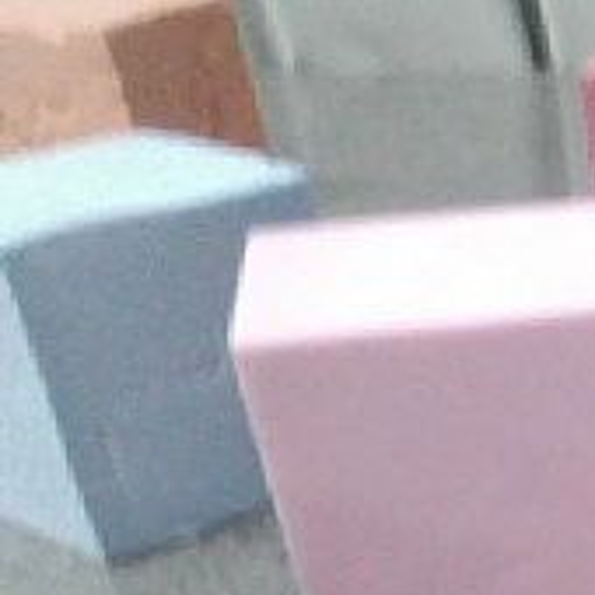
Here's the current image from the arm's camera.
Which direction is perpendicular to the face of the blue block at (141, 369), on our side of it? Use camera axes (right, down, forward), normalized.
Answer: x=0.50, y=0.15, z=-0.85
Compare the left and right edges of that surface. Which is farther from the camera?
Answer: right
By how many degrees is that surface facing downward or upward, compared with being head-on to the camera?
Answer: 11° down
